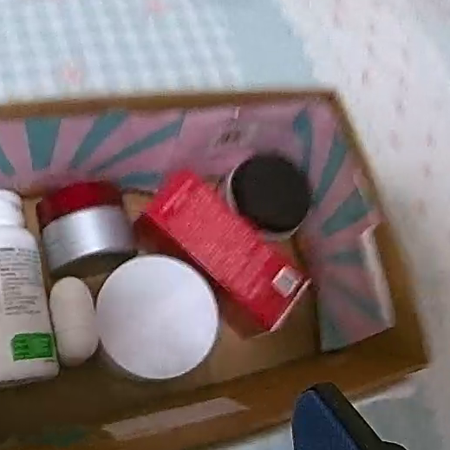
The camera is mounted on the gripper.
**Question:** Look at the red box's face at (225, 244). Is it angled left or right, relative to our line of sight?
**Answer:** Right.

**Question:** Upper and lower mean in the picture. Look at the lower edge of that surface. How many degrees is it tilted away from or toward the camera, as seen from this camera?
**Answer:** Toward by 14 degrees.

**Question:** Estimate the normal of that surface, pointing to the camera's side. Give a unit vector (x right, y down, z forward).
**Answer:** [0.30, -0.26, -0.92]

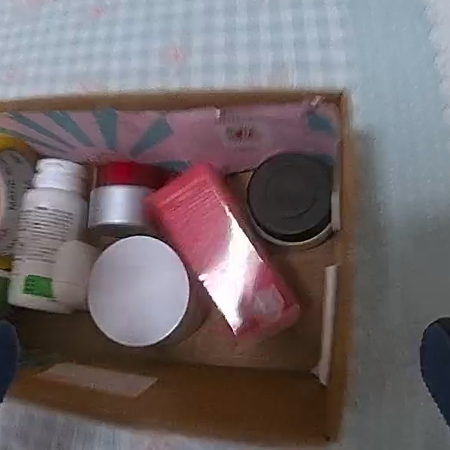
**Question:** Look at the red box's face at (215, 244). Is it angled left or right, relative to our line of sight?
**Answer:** Left.

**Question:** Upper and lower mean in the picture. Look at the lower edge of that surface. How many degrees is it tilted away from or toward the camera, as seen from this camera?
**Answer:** Toward by 7 degrees.

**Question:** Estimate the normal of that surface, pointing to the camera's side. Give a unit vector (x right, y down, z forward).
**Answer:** [-0.25, -0.16, -0.96]

